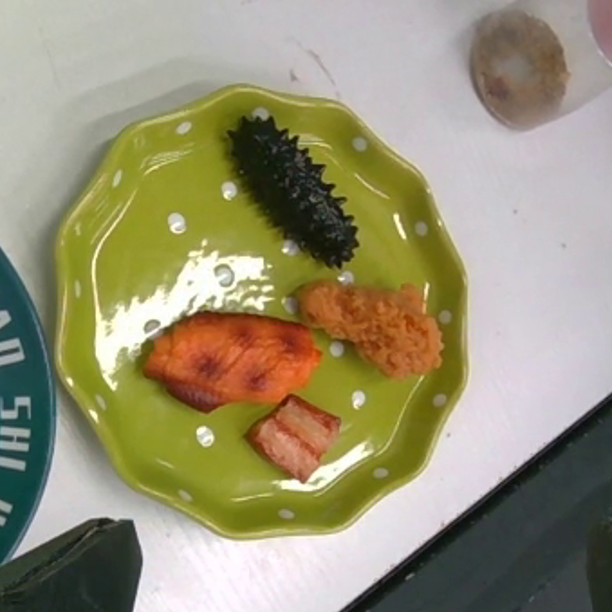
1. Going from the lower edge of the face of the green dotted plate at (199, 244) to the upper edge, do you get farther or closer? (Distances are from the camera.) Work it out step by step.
Normal (right, down, forward): x=0.42, y=-0.09, z=-0.90
Result: Farther.
